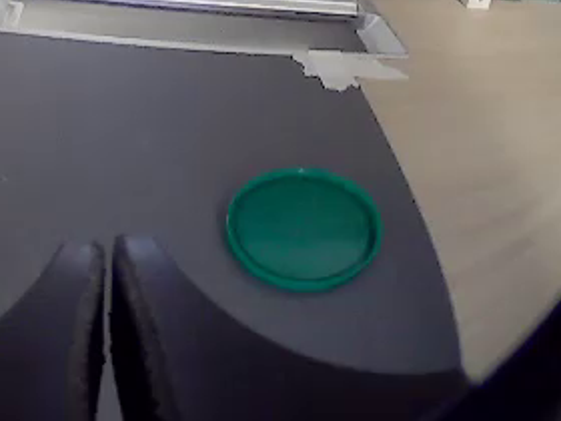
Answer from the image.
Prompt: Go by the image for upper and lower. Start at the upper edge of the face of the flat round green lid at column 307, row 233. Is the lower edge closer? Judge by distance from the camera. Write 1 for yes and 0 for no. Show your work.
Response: Normal (right, down, forward): x=0.27, y=-0.64, z=-0.72
Result: 1

